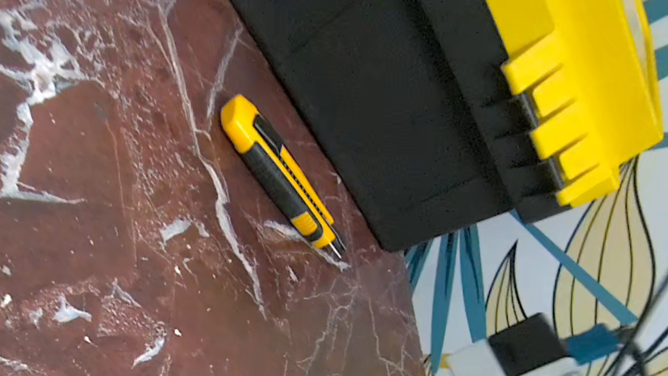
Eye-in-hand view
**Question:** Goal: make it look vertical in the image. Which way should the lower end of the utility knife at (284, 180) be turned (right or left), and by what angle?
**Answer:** turn it left by 36°

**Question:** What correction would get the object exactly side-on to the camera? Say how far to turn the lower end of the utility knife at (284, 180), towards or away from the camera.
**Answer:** turn it towards the camera by 27°

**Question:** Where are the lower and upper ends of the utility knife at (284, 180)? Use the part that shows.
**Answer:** (339, 257) and (227, 101)

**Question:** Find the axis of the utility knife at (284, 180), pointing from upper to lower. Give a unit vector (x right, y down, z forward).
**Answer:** [0.51, 0.70, 0.50]

